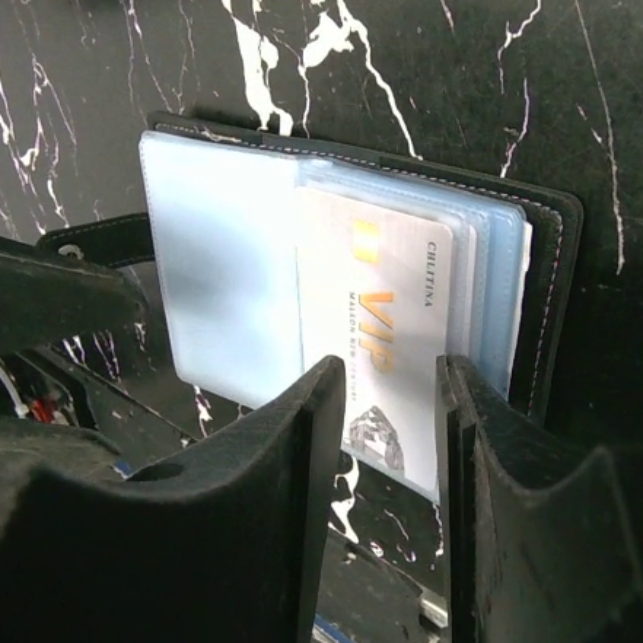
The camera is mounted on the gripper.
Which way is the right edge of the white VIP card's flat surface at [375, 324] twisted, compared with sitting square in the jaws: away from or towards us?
Towards us

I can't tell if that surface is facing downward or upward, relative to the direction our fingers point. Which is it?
Upward

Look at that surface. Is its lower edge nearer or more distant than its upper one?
More distant

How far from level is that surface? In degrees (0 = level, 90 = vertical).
1°

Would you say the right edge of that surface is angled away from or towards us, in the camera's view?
Towards us

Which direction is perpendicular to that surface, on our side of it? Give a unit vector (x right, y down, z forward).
(-0.68, 0.39, -0.62)

